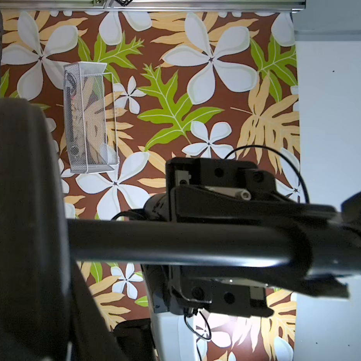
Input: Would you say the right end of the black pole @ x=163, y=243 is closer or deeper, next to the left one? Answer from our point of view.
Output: Deeper.
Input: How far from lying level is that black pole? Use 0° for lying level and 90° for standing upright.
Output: 80°.
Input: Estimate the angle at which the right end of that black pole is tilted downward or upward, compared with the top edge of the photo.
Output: Downward by 3°.
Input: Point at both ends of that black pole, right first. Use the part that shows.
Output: x=294, y=250 and x=67, y=238
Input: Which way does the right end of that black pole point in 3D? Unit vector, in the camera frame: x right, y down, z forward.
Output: (0.80, 0.03, 0.60)
